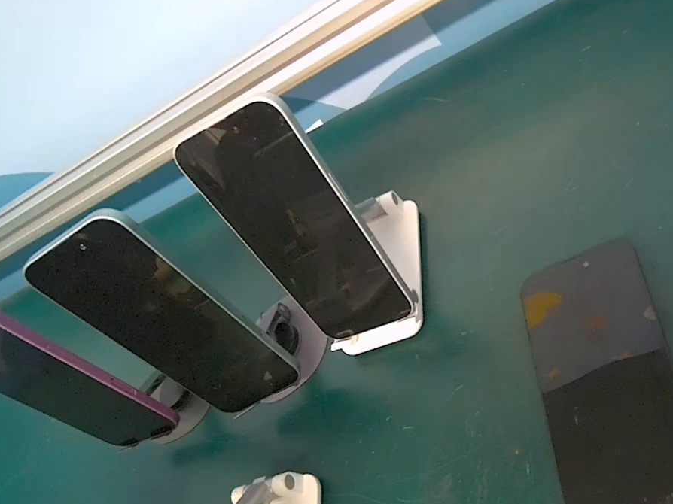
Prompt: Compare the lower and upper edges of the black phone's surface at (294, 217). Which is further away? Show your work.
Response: Normal (right, down, forward): [-0.21, 0.59, -0.78]
Result: the lower edge

